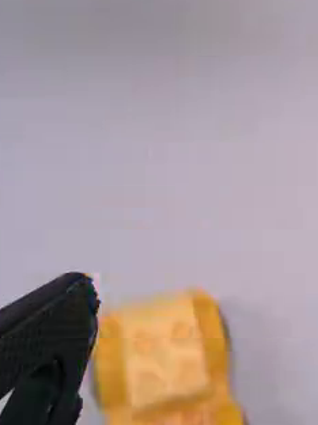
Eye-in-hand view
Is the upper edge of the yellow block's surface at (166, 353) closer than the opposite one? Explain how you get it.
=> Normal (right, down, forward): (0.00, -0.46, -0.89)
Result: No.
